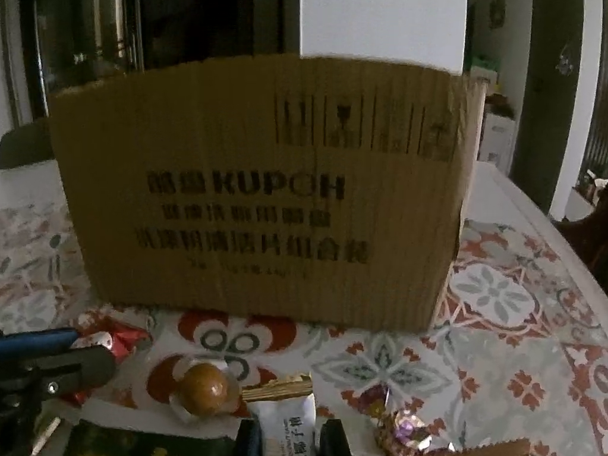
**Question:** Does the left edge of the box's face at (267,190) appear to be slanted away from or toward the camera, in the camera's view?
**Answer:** Away.

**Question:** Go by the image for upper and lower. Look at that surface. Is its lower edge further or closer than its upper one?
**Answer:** Further.

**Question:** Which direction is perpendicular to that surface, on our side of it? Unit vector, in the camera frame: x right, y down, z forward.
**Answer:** x=-0.13, y=0.45, z=-0.88

